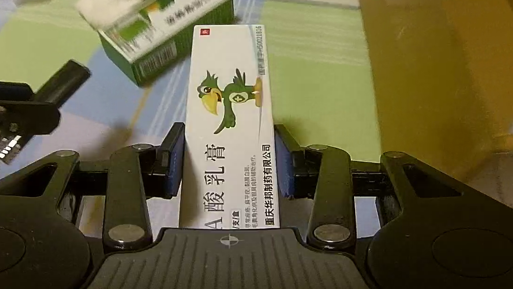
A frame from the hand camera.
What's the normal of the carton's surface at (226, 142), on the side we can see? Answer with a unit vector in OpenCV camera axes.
x=0.03, y=-0.42, z=-0.91
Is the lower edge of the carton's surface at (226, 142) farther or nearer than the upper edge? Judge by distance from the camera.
Nearer.
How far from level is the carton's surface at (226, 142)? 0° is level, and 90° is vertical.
3 degrees.
